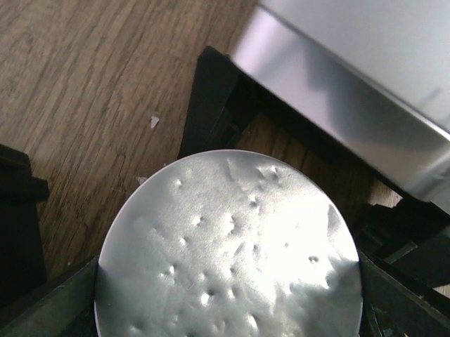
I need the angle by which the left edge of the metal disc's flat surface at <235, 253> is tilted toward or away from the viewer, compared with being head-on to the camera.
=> Toward the viewer by 2 deg
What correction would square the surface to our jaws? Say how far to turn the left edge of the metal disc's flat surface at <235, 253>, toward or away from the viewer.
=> Turn it away from the viewer by 1 deg
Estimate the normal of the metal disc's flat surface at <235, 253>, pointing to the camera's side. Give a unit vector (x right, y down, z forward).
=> [0.01, -0.30, -0.95]
